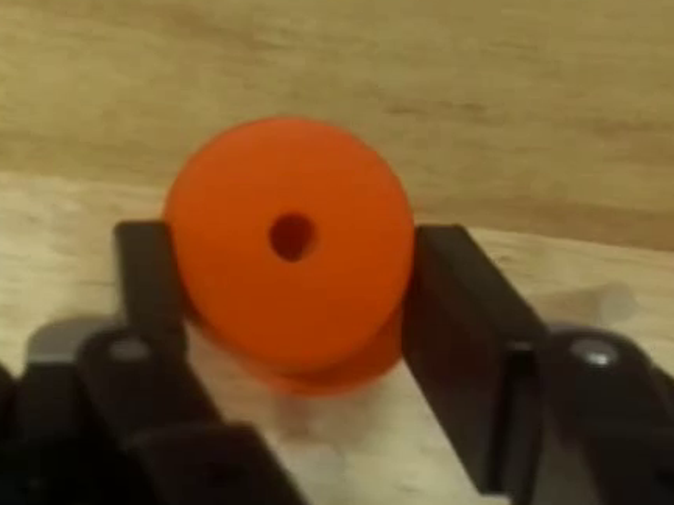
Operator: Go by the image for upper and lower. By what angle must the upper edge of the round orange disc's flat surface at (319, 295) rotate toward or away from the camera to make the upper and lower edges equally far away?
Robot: turn it toward the camera by 3 deg
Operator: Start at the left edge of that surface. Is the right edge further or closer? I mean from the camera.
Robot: further
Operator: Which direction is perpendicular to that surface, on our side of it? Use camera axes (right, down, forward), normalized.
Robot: (0.16, -0.09, -0.98)
